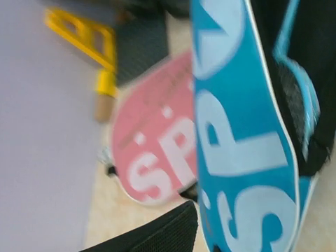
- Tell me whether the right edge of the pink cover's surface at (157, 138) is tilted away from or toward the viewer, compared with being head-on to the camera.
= toward
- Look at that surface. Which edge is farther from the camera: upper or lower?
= upper
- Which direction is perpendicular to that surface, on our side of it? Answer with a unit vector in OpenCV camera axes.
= (-0.68, -0.25, -0.69)
